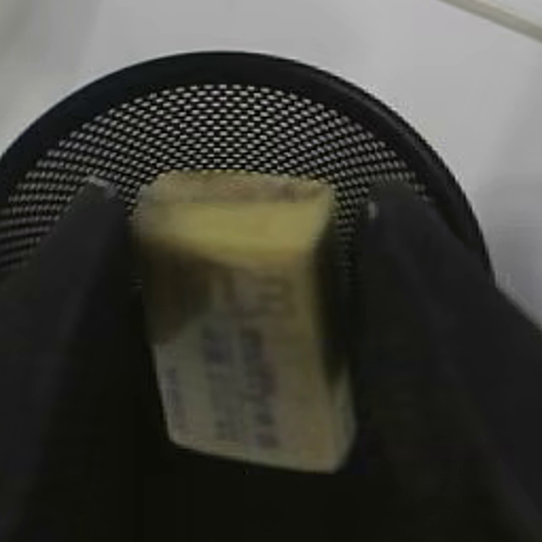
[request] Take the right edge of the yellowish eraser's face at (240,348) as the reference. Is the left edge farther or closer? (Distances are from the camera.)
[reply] farther
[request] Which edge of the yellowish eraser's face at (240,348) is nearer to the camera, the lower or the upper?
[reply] upper
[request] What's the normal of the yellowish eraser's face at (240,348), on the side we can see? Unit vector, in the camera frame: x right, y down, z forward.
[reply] x=-0.18, y=0.51, z=-0.84
